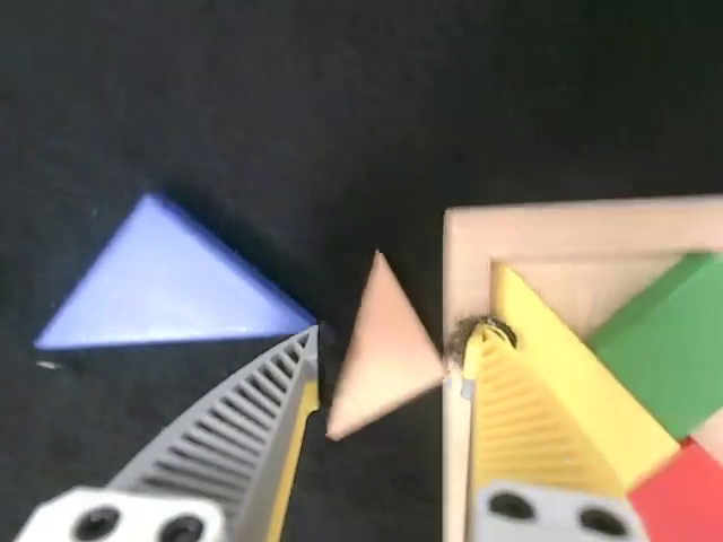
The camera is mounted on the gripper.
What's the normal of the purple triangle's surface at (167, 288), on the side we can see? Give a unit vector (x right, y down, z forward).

[0.03, 0.28, -0.96]

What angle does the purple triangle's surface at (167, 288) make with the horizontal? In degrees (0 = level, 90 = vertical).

2 degrees

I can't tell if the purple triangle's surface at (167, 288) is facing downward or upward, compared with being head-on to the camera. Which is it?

Downward

